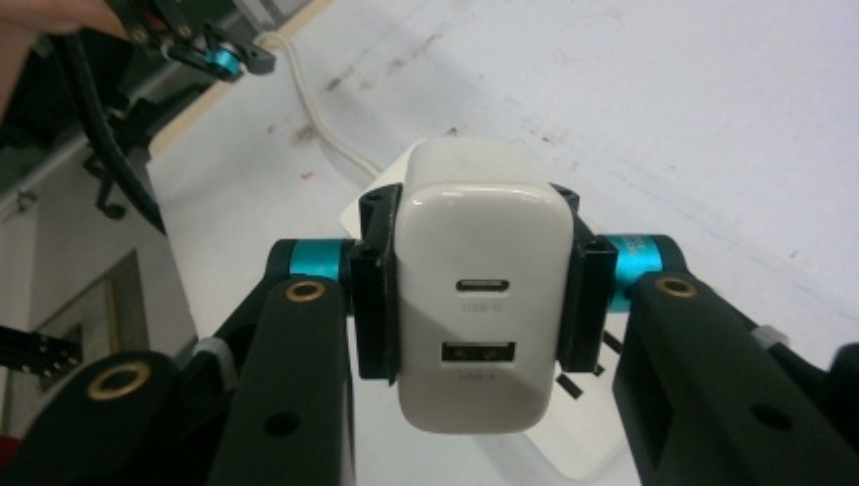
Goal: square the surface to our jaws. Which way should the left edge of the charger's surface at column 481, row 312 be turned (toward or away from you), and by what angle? turn it 1 degree toward me
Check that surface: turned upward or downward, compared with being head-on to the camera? downward
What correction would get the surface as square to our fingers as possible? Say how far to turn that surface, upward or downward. turn it 2 degrees upward
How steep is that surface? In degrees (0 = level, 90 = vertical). 53 degrees
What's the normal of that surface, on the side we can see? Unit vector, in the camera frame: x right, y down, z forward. (-0.02, 0.33, -0.94)
